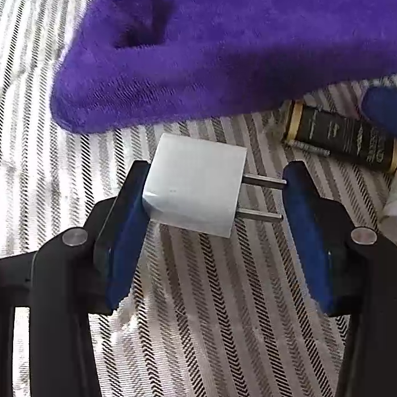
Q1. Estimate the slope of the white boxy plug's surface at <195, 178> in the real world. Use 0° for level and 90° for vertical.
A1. 3 degrees

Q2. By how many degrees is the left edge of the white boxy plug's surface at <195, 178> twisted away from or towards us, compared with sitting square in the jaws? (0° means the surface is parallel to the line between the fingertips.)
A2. towards by 1 degree

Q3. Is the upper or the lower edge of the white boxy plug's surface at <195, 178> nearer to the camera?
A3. lower

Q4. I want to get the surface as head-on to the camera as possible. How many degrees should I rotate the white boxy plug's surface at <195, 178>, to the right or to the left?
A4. turn it right by 1 degree

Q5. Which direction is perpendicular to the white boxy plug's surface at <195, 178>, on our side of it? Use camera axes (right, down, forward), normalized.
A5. (-0.02, -0.26, -0.97)

